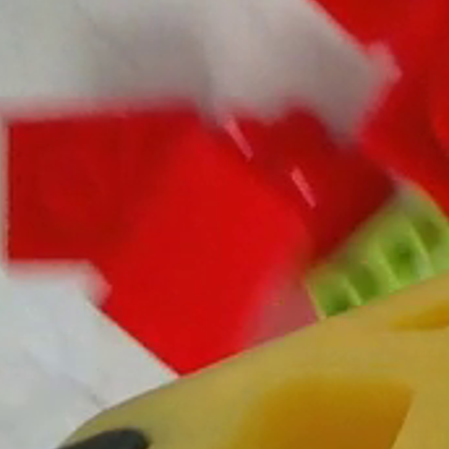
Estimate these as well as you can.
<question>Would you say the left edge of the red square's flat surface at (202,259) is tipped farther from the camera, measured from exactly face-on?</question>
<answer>Yes.</answer>
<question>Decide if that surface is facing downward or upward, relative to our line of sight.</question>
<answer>Down.</answer>
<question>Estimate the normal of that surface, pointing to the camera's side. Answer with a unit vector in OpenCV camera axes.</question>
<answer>[-0.62, 0.16, -0.77]</answer>
